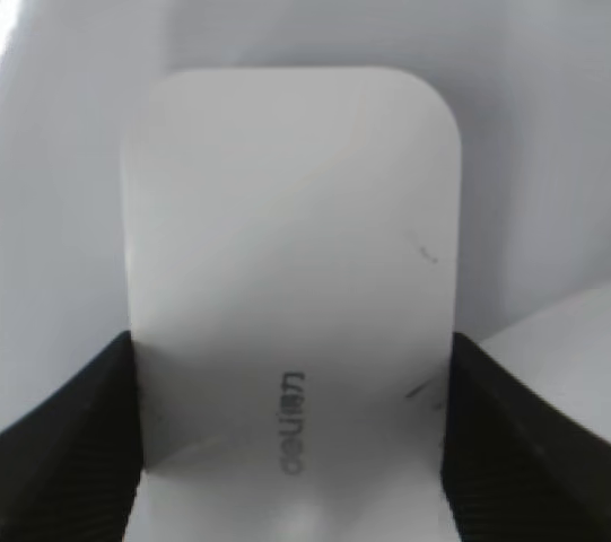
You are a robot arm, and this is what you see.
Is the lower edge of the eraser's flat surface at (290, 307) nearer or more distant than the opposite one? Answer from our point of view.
more distant
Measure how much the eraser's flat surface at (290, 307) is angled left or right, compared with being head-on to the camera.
left by 2 degrees
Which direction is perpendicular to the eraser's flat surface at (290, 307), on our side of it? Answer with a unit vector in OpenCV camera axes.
x=0.00, y=0.24, z=-0.97
